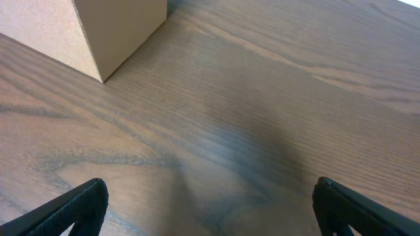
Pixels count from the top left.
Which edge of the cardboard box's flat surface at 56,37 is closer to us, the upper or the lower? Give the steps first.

Normal (right, down, forward): (-0.40, 0.75, -0.53)
Result: The upper edge

